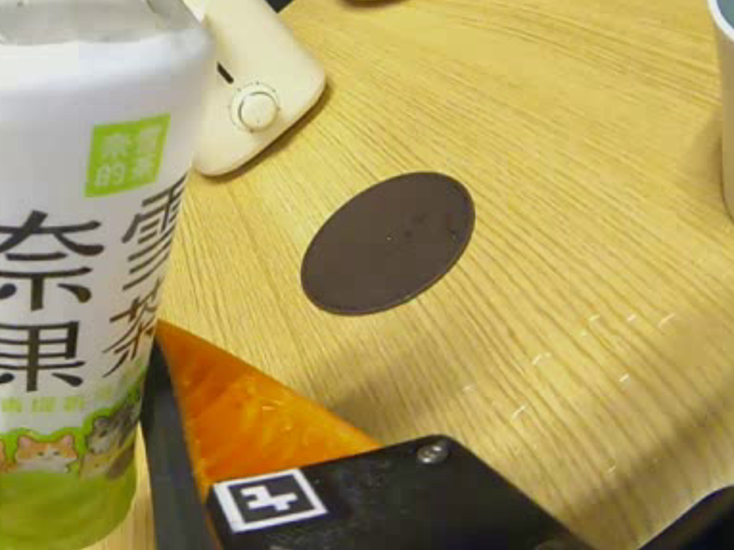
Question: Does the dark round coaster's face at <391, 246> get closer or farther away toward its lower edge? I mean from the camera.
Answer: Closer.

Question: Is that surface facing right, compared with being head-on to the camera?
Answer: No.

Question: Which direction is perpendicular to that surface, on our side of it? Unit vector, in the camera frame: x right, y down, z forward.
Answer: x=-0.41, y=-0.57, z=-0.72

